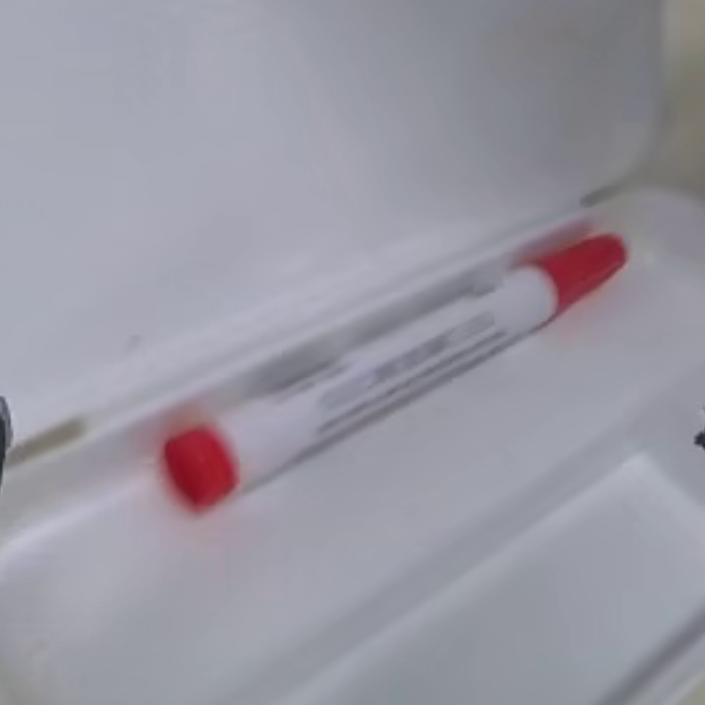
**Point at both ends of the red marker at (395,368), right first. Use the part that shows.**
(625,247) and (172,484)

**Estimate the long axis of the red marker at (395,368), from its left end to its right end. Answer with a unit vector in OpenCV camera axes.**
(0.73, -0.36, 0.58)

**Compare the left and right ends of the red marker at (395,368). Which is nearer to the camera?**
Left.

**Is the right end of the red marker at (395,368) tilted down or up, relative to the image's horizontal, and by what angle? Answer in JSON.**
{"direction": "up", "degrees": 28}

